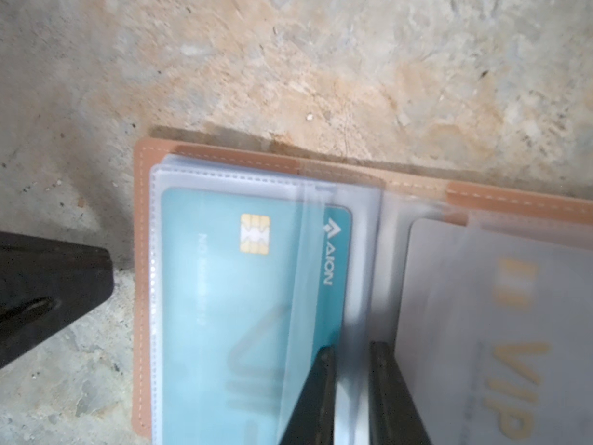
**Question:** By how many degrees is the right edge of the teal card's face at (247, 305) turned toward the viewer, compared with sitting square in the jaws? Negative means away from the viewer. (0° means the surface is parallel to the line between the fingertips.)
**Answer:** 10

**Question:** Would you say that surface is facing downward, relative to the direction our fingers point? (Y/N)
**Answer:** N

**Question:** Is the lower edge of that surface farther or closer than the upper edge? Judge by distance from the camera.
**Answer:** farther

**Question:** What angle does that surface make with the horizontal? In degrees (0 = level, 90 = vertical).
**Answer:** 4 deg

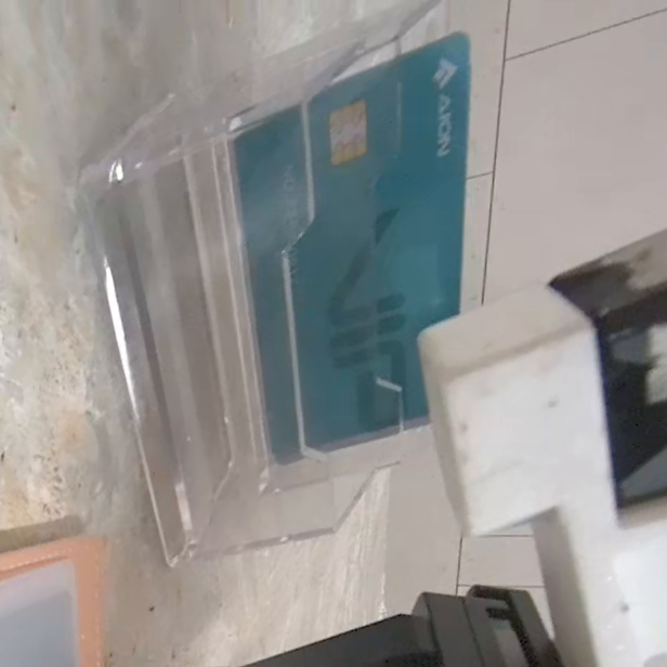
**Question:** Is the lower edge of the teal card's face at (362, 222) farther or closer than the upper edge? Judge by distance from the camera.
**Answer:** farther

